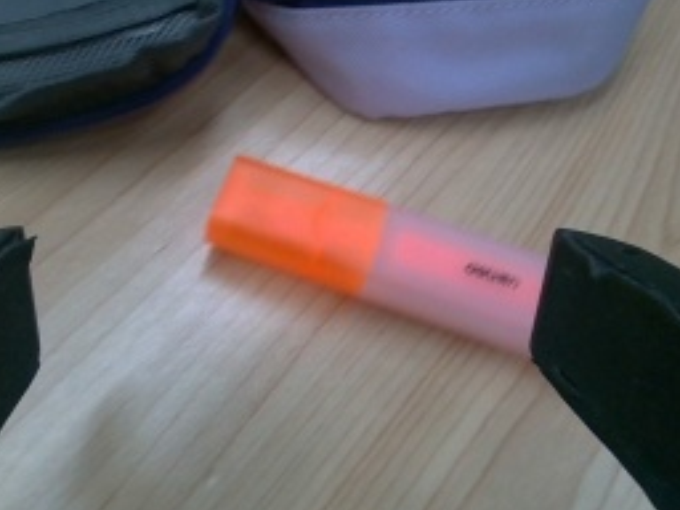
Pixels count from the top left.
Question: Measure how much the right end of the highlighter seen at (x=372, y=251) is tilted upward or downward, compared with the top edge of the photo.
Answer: Downward by 20 deg.

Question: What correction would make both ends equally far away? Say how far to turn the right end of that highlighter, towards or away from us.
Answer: Turn it towards us by 6 deg.

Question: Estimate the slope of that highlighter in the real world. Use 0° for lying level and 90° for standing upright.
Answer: 1 deg.

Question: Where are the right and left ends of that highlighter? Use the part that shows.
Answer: (x=544, y=313) and (x=217, y=194)

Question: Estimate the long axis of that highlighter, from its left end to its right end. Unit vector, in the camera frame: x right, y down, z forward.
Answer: x=0.94, y=0.35, z=0.04

